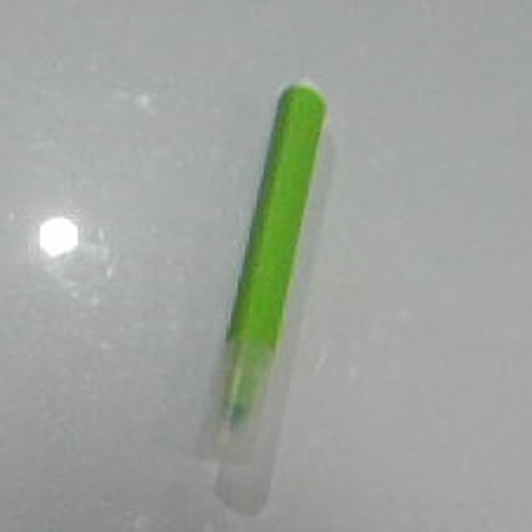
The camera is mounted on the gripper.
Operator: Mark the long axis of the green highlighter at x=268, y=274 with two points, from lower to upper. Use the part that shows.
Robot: x=230, y=455 and x=308, y=85
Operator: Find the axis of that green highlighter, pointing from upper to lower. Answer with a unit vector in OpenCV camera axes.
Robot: (-0.19, 0.91, -0.38)
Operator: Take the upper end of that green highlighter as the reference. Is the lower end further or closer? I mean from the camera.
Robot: Closer.
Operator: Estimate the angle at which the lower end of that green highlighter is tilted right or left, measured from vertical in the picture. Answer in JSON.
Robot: {"direction": "left", "degrees": 12}
